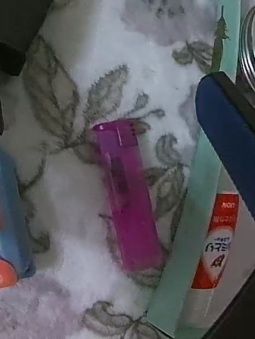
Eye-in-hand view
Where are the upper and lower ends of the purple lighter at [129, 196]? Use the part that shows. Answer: [112, 120] and [143, 270]
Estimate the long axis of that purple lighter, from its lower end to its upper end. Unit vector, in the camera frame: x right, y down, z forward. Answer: [-0.22, -0.97, -0.11]
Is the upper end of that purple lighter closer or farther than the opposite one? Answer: Closer
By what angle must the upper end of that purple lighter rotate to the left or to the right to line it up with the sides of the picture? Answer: Turn it 12° to the right
